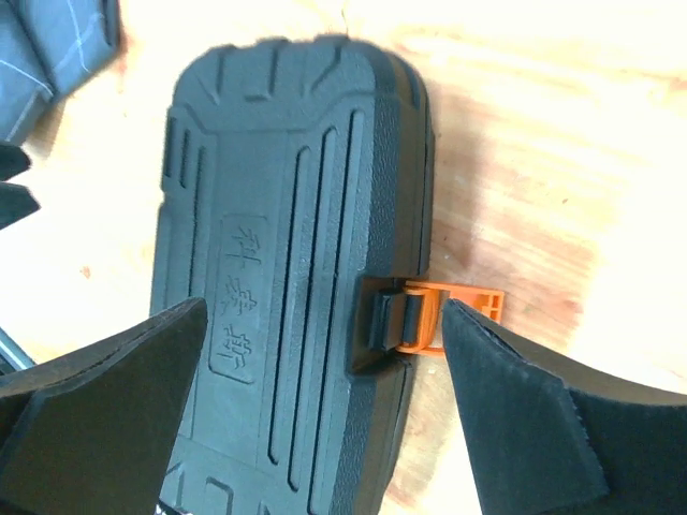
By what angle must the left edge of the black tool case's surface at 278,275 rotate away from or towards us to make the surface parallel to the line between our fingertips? Turn it 27° towards us.
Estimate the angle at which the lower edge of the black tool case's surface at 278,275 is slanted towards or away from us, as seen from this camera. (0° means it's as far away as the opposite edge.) 3° away.
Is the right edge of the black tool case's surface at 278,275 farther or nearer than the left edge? Nearer.
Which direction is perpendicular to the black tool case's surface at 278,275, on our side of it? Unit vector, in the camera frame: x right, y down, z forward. x=-0.45, y=0.01, z=-0.89
